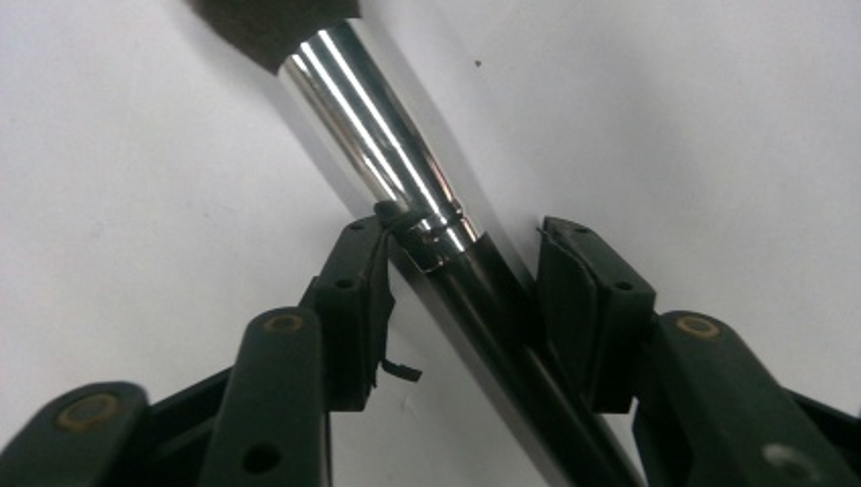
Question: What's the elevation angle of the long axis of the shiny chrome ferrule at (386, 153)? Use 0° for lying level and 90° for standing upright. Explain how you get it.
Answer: Ends: upper (312, 36); lower (452, 258)
Axis, lower to upper (right, down, forward): [-0.53, -0.84, -0.09]
Up: [0.02, 0.14, -0.99]
Result: 2 degrees.

